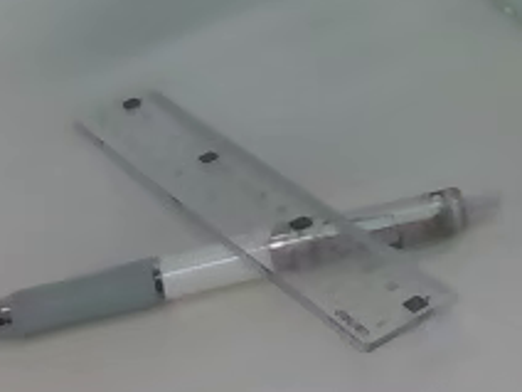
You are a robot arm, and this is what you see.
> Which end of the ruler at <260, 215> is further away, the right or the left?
left
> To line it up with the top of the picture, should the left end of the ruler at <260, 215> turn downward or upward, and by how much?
turn it 37 degrees down
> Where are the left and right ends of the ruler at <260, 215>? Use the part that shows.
<100, 94> and <426, 341>
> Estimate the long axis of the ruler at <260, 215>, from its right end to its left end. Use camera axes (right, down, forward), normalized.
(-0.57, -0.41, 0.72)
